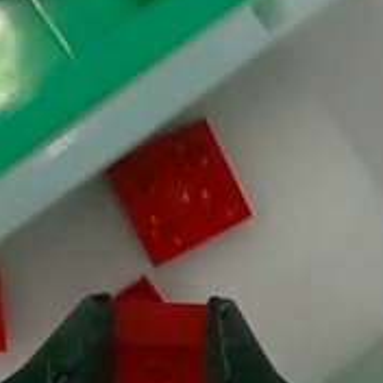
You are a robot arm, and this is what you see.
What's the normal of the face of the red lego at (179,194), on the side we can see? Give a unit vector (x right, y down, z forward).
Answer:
x=0.13, y=0.05, z=-0.99
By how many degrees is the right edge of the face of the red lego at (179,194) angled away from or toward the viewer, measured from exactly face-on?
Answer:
away by 7°
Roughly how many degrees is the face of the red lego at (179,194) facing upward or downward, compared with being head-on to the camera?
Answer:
down by 3°
